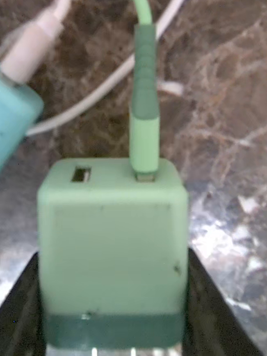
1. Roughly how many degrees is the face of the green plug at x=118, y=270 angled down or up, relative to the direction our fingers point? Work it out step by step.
Normal (right, down, forward): (0.07, 0.33, -0.94)
Fingers: (-0.07, -0.65, 0.76)
Result: Up by 21 degrees
